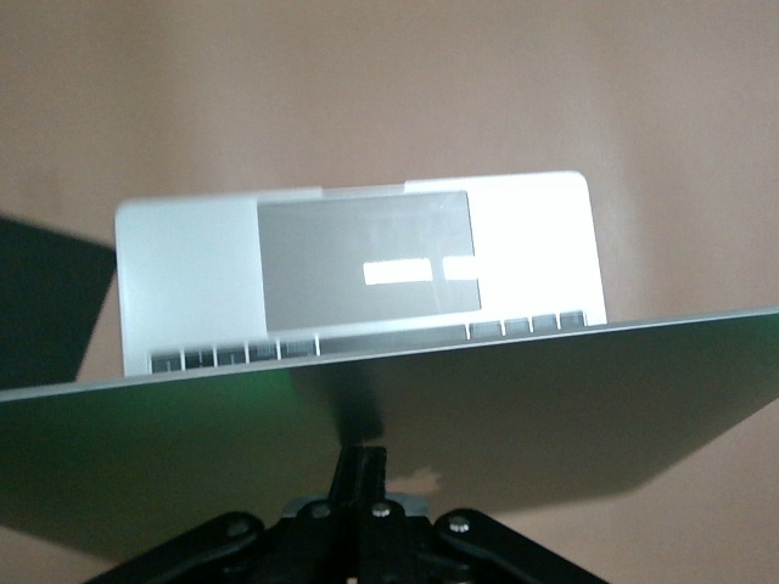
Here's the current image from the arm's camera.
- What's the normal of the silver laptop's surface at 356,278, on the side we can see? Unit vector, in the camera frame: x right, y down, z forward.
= x=0.10, y=-0.12, z=-0.99
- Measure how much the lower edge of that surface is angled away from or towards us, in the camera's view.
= towards us by 9 deg
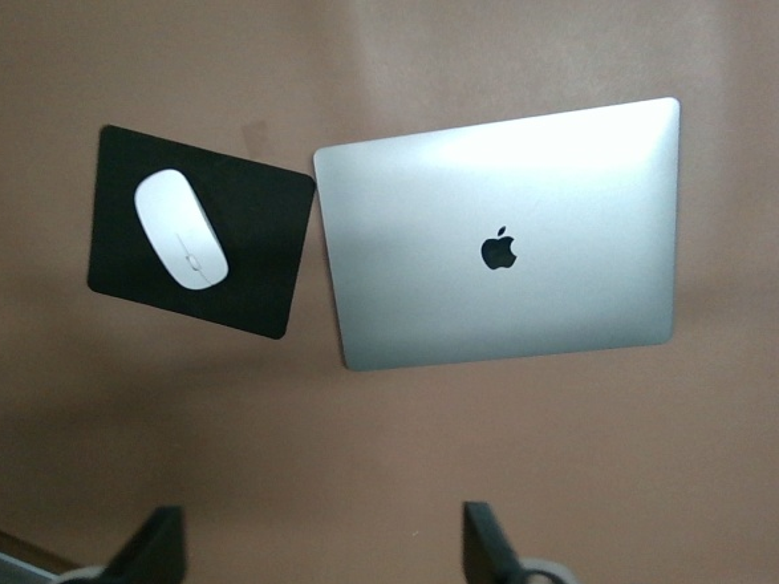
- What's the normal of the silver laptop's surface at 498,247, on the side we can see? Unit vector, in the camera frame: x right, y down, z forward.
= x=-0.04, y=0.24, z=-0.97
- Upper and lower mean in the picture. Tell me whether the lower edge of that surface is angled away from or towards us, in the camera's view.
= away from us
